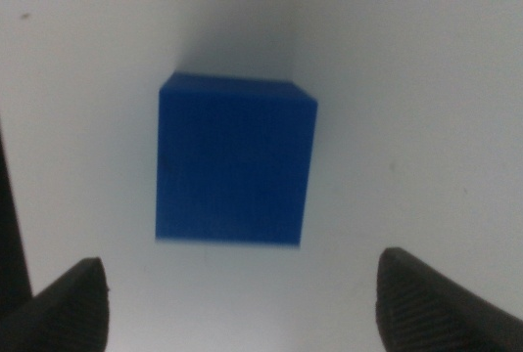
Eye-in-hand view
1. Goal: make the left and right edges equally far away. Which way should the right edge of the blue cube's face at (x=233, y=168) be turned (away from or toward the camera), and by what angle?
turn it toward the camera by 3 degrees
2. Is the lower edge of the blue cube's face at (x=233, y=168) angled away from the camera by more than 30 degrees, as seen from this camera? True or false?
false
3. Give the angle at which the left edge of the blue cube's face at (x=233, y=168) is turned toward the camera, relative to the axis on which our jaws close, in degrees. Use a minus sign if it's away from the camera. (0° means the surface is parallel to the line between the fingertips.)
2
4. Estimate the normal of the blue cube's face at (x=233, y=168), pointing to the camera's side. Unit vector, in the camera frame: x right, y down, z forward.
[0.11, 0.29, -0.95]
